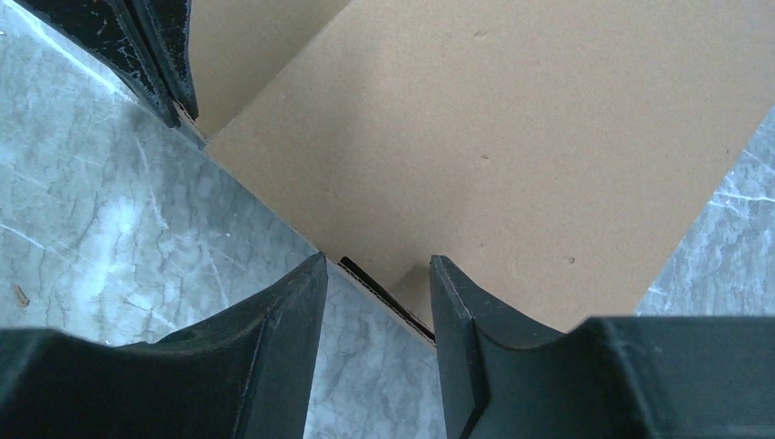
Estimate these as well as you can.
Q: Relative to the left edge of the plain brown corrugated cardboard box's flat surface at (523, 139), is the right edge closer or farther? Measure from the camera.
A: farther
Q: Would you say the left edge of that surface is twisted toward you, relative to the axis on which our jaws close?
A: yes
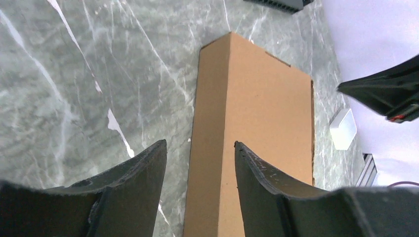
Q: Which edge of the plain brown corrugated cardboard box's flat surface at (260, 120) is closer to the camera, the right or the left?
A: left
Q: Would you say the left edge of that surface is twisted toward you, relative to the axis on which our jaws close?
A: yes
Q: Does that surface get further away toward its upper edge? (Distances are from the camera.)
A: yes
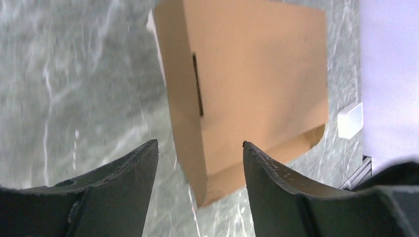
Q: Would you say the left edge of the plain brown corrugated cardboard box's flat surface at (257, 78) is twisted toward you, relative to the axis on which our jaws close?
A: yes
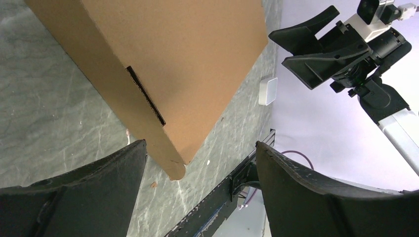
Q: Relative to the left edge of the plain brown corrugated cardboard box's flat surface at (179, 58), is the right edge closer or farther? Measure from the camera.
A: farther
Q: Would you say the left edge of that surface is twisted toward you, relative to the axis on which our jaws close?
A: yes
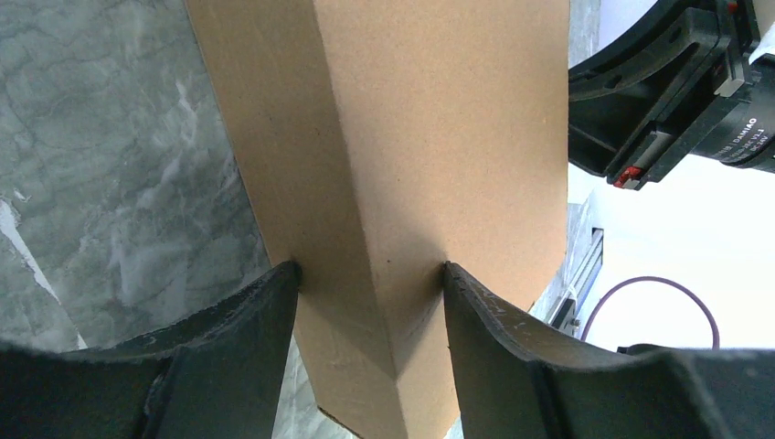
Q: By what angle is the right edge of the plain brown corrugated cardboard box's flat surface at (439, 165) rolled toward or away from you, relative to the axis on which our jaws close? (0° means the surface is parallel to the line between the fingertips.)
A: 49° away
